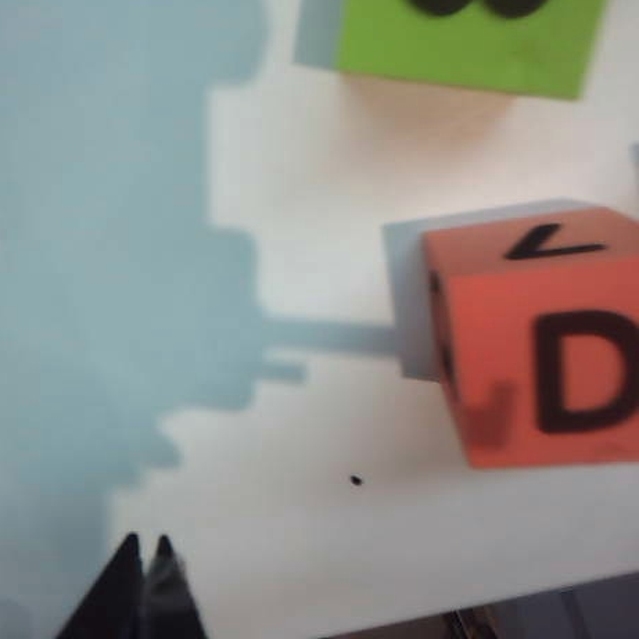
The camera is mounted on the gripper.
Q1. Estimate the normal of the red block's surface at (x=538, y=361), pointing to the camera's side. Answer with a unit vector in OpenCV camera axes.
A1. [-0.06, 0.31, -0.95]

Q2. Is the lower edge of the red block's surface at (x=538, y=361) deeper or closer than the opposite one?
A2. Deeper

